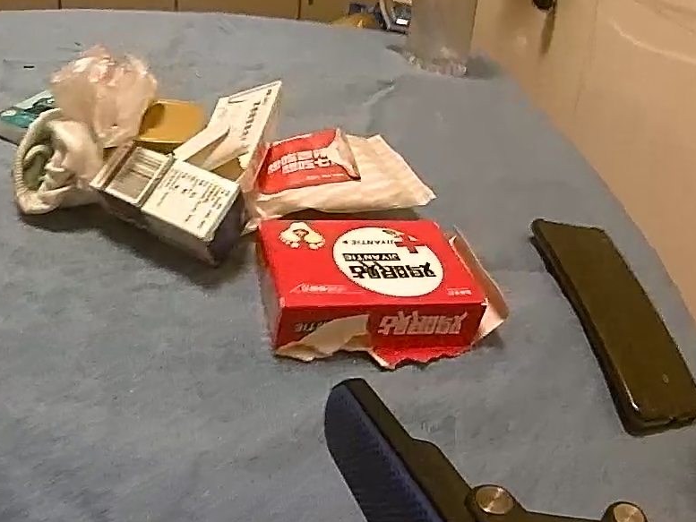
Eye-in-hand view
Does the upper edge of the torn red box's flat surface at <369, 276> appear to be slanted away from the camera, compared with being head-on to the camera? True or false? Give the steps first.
Normal (right, down, forward): (0.19, -0.82, -0.54)
Result: true
